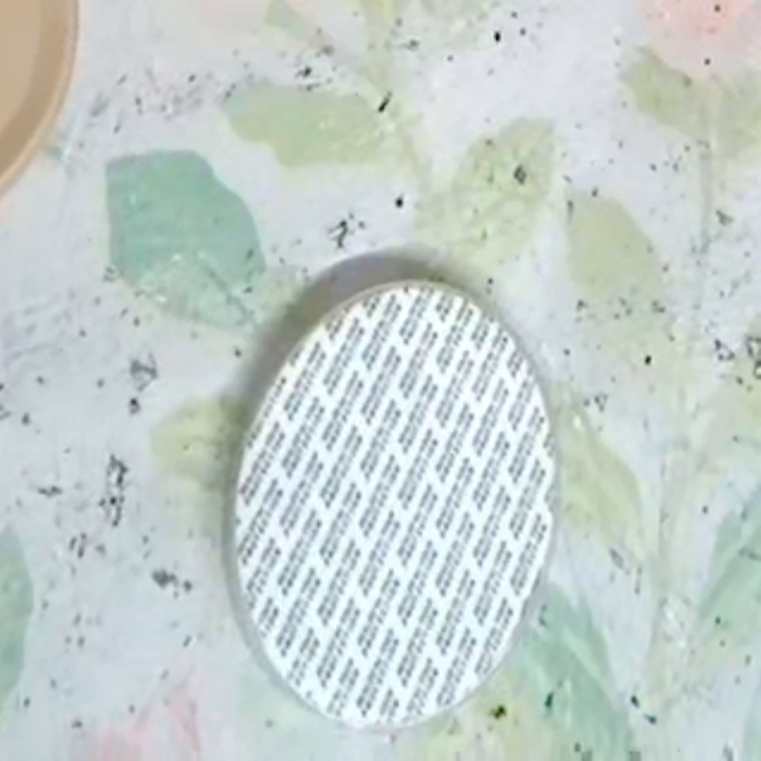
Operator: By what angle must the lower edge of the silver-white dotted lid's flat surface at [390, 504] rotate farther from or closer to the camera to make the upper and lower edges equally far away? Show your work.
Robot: Normal (right, down, forward): x=0.31, y=0.05, z=-0.95
Result: turn it 6° closer to the camera
